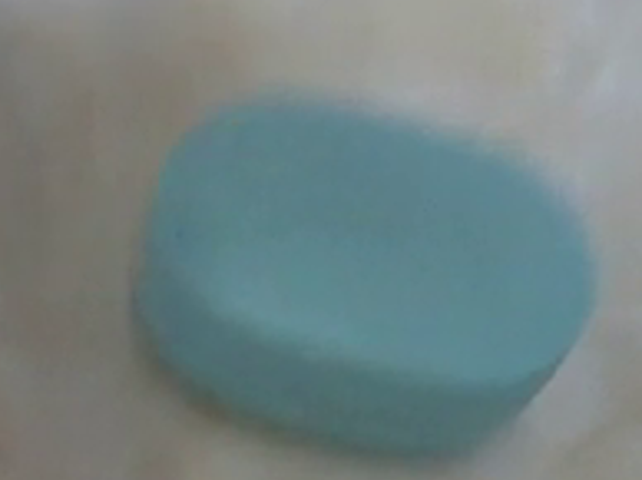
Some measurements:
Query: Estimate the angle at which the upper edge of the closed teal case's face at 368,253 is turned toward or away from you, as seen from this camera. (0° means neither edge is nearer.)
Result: 37 degrees away from me
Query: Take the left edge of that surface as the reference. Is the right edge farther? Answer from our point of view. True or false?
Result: true
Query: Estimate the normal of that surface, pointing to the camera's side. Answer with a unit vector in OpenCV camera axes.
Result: x=0.25, y=-0.59, z=-0.77
